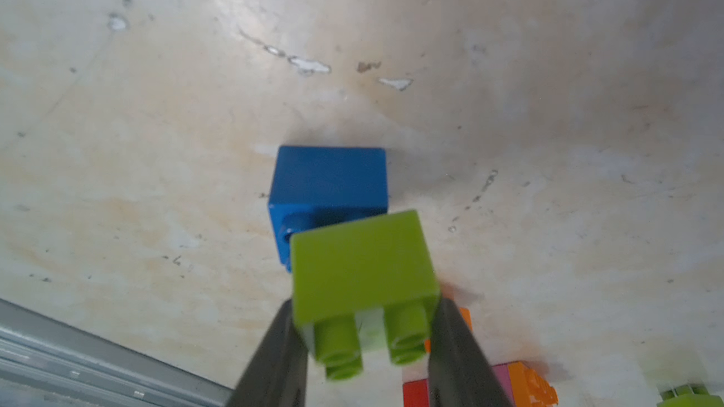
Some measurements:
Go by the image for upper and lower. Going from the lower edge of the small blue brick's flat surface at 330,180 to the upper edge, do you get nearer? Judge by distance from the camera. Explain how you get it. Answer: Normal (right, down, forward): (0.07, -0.51, -0.86)
Result: no
